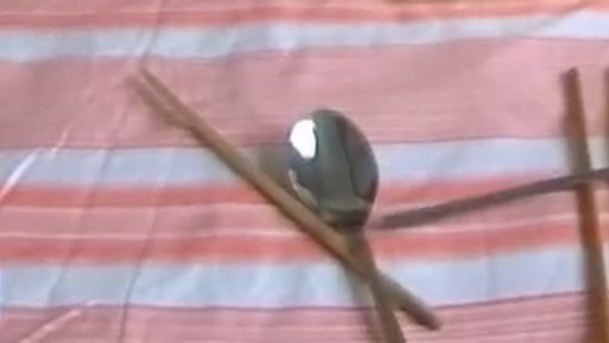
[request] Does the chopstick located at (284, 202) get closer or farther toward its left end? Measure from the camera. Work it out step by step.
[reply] Ends: left (136, 71); right (437, 327)
Axis, right to left (right, down, forward): [-0.62, -0.50, 0.61]
Result: farther
